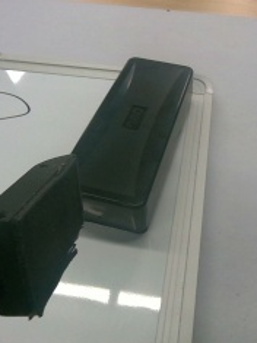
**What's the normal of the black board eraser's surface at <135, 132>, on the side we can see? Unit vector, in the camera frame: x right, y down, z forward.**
[-0.07, -0.62, -0.78]

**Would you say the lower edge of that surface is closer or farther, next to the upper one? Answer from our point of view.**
closer

